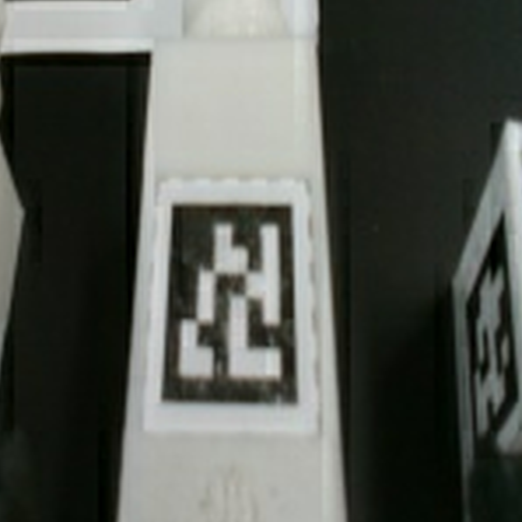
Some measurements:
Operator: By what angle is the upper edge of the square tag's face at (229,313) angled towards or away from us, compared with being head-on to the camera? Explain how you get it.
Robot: Normal (right, down, forward): (0.01, -0.52, -0.85)
Result: away by 29 degrees
